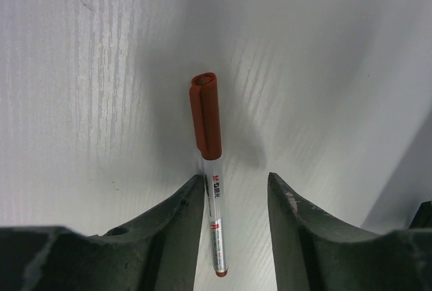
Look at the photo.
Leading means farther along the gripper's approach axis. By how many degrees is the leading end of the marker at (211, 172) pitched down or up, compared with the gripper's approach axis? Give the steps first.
Ends: upper (202, 73); lower (222, 276)
Axis, lower to upper (right, down, forward): [-0.07, -0.84, -0.54]
Fingers: [0.05, -0.77, 0.64]
Result: 73° up

